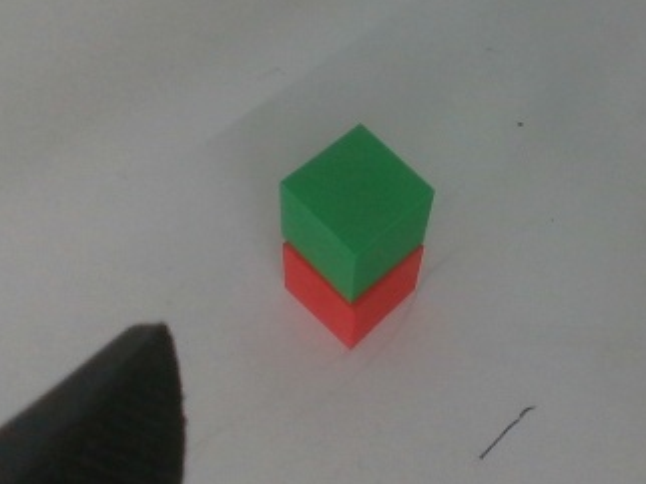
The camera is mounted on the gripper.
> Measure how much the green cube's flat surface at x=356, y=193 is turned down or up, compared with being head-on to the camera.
19 degrees up.
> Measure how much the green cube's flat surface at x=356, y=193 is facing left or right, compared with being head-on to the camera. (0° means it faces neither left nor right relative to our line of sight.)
5 degrees right.
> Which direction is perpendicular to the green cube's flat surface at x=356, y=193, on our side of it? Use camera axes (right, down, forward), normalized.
[0.05, -0.28, -0.96]
